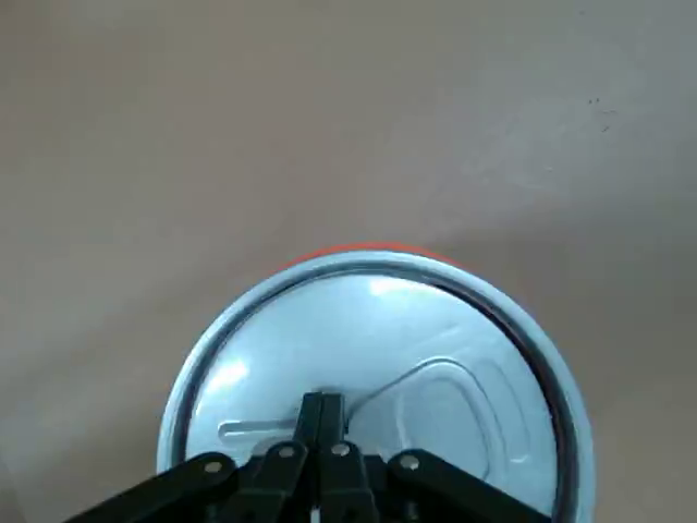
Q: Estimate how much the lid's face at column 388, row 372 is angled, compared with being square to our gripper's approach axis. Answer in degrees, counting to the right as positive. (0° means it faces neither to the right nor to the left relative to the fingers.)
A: -2
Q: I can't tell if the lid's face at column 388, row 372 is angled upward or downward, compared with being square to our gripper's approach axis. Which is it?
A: Upward
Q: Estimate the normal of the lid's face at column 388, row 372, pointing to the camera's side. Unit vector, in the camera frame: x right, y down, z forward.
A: (-0.04, -0.05, -1.00)
